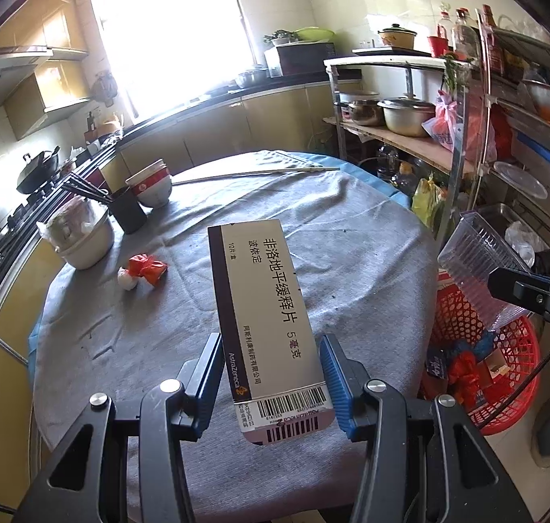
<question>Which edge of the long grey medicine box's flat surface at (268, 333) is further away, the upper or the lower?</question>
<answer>upper</answer>
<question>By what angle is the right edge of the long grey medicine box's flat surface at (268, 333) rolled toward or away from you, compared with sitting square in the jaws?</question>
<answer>away by 7 degrees</answer>
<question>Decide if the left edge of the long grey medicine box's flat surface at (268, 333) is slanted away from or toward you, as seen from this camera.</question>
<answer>toward</answer>
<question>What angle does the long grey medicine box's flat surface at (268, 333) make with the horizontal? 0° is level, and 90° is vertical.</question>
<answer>23 degrees</answer>
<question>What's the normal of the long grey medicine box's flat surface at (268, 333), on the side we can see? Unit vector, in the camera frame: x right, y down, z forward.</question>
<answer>[0.16, -0.56, -0.81]</answer>
